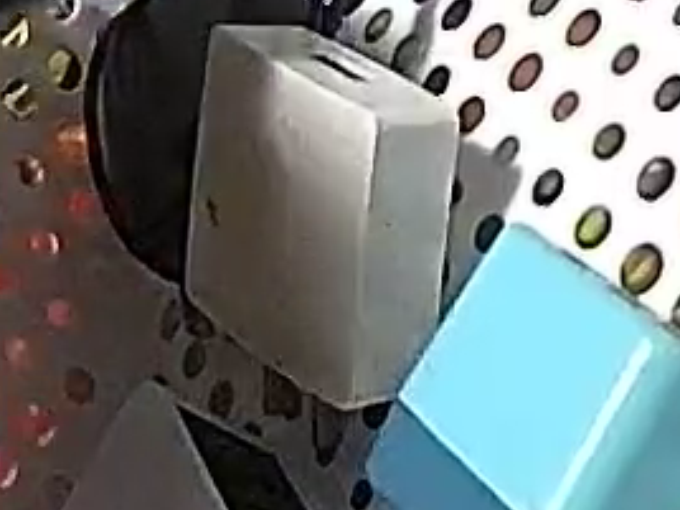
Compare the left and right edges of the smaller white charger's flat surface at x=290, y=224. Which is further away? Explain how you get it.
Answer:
Normal (right, down, forward): [-0.74, 0.12, -0.66]
Result: Left.
